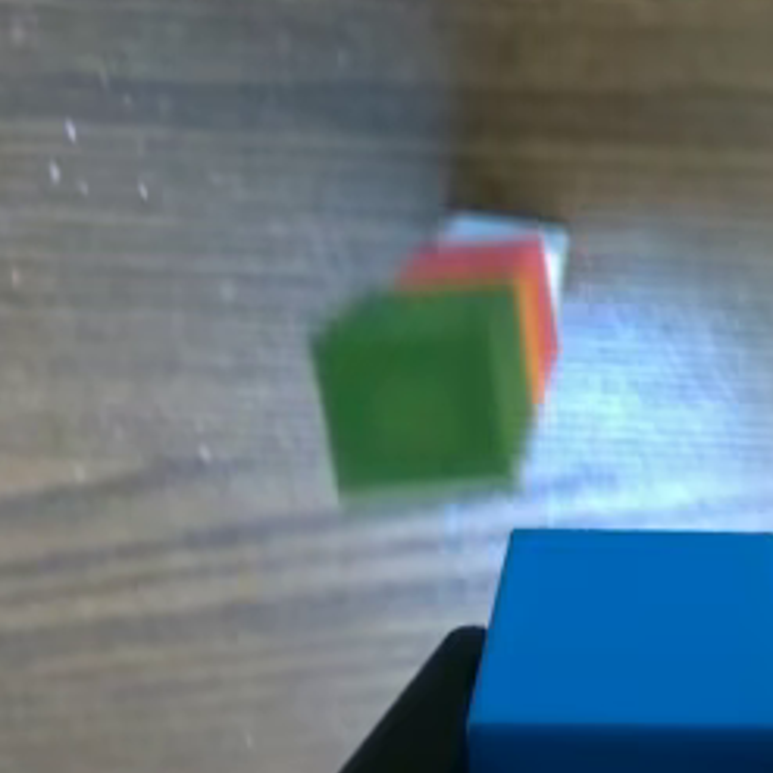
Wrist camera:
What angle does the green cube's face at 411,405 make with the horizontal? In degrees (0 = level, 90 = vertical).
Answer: 3°
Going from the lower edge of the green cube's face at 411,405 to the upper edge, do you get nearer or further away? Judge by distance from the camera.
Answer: nearer
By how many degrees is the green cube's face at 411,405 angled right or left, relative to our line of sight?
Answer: 10° left
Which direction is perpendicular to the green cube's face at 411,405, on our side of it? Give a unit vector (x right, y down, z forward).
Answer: (-0.19, 0.26, -0.95)
